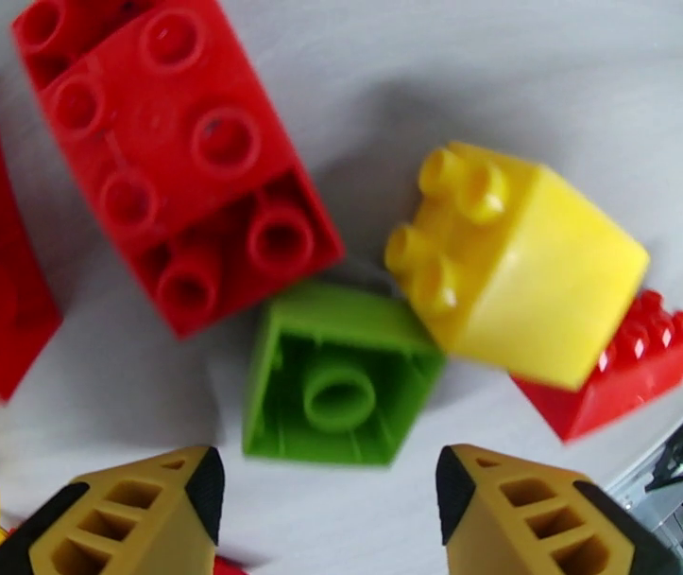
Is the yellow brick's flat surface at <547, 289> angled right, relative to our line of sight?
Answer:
Yep.
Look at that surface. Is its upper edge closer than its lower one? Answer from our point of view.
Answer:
Yep.
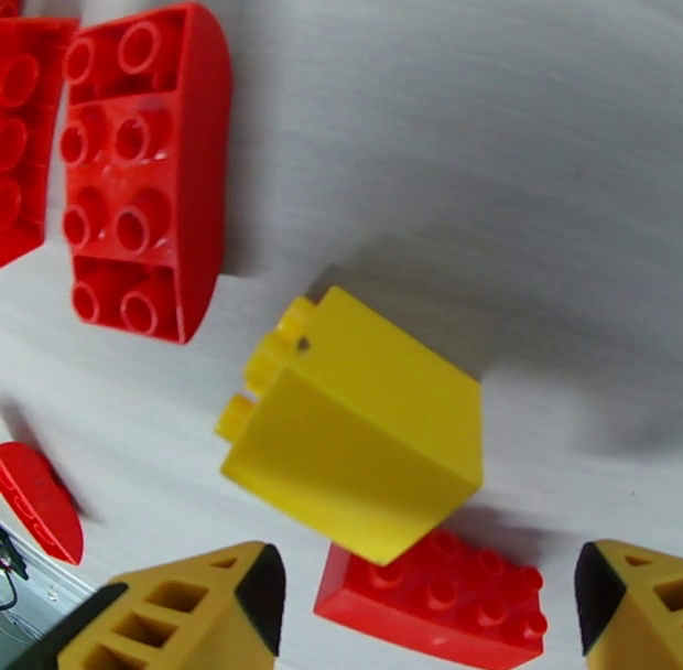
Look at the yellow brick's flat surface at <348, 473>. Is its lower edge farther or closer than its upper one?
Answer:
Farther.
